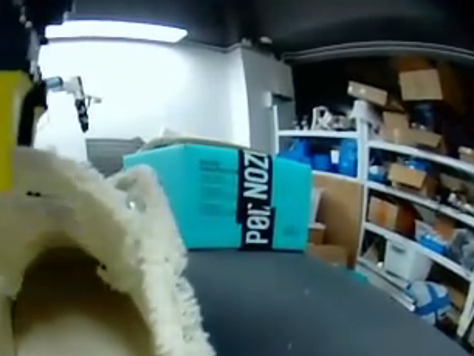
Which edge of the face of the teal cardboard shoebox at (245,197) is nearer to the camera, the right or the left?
Left
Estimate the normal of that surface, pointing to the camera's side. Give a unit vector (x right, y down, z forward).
x=0.53, y=0.05, z=-0.85
